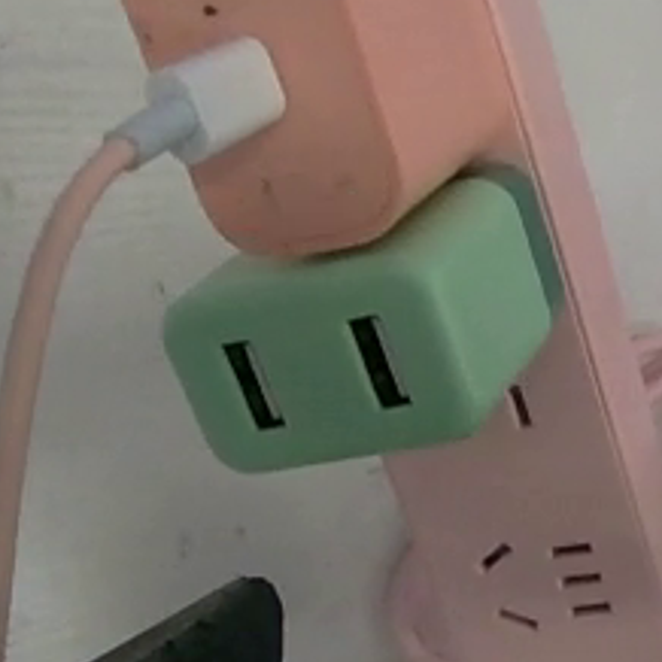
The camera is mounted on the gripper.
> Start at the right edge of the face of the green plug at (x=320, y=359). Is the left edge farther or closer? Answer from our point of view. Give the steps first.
Normal (right, down, forward): [-0.39, 0.37, -0.84]
Result: farther
